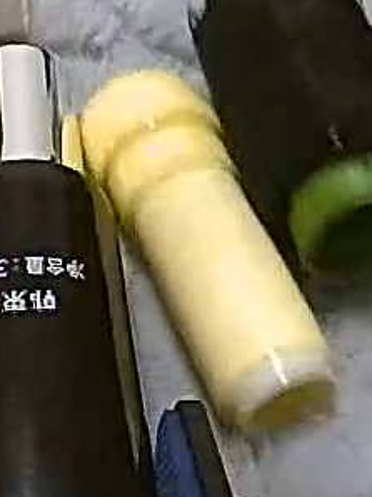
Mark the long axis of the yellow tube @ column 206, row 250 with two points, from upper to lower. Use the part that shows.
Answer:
column 117, row 74 and column 291, row 428
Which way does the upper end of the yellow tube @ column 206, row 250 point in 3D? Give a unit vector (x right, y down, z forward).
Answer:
(-0.36, -0.75, 0.55)
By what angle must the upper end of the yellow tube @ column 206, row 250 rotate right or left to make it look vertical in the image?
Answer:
turn it 26° right
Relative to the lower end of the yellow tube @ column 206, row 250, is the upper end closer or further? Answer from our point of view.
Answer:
further
